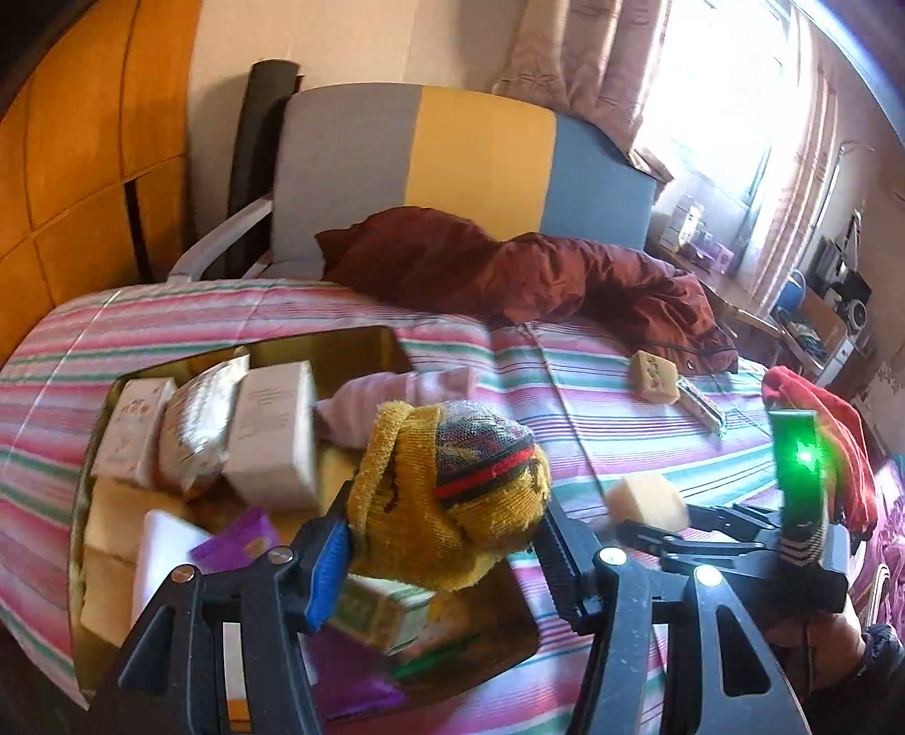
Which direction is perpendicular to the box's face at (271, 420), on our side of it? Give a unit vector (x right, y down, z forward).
(0.04, -0.76, -0.65)
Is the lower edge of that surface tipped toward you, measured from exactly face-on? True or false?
True.
